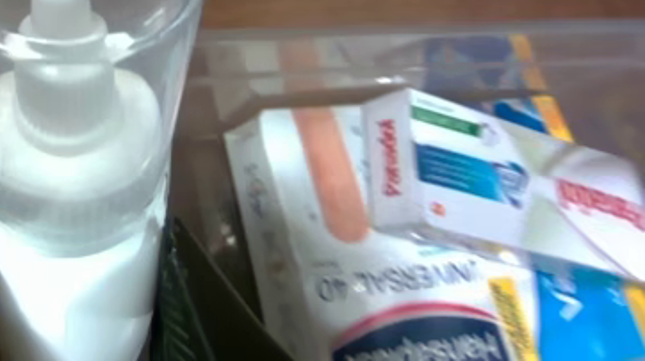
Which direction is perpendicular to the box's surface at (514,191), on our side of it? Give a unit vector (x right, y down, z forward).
x=0.62, y=-0.15, z=-0.77

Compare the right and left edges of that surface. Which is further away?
Right

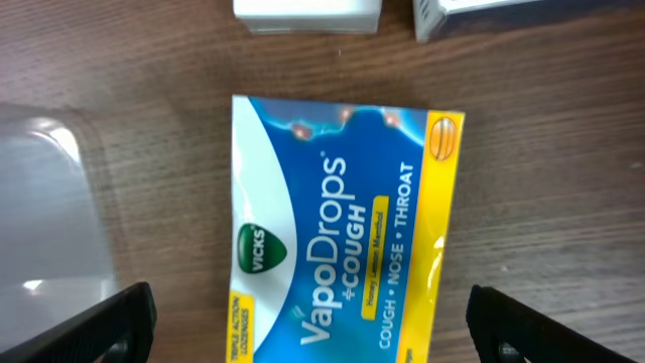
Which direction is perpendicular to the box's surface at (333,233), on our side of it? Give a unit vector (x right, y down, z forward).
x=-0.05, y=0.15, z=-0.99

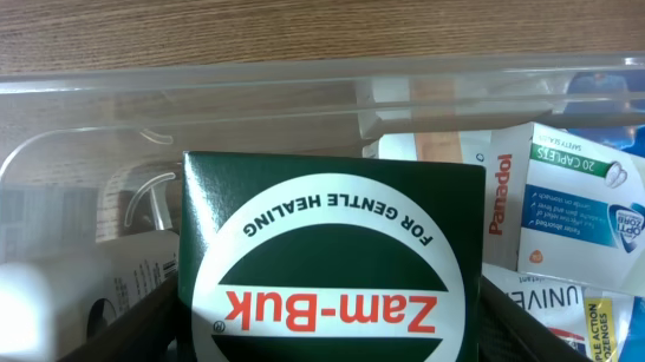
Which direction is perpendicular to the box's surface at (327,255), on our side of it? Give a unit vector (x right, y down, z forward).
x=0.04, y=0.02, z=-1.00

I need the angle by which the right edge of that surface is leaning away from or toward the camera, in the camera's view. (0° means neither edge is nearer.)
3° away

